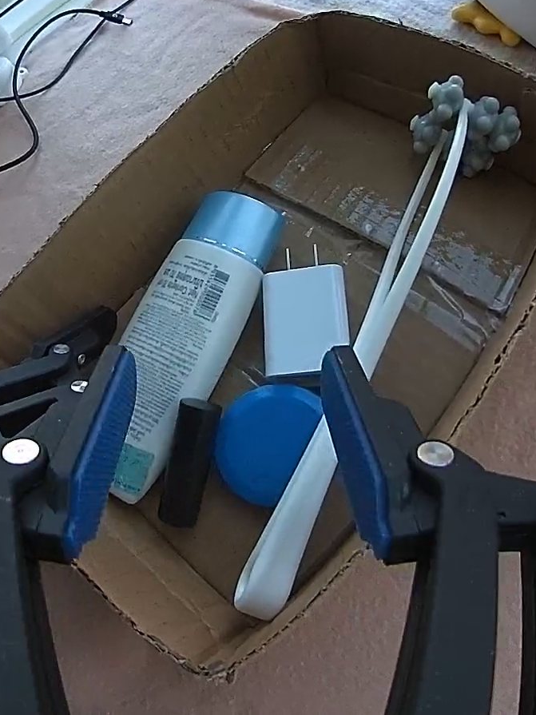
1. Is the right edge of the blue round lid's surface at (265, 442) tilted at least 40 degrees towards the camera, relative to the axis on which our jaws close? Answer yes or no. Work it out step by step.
Normal (right, down, forward): x=-0.23, y=-0.28, z=-0.93
Line between the fingertips: x=1.00, y=-0.01, z=0.09
Result: no
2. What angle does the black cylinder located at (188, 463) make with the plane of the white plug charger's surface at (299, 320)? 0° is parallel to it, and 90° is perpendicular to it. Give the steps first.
Ends: upper (202, 400); lower (174, 526)
Axis, lower to upper (right, down, forward): x=0.21, y=-0.97, z=-0.15
Other normal: x=-0.19, y=-0.31, z=-0.93
Result: 24 degrees
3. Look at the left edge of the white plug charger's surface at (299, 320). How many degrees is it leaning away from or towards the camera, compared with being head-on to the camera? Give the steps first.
Normal (right, down, forward): x=-0.19, y=-0.31, z=-0.93
Result: away from the camera by 8 degrees
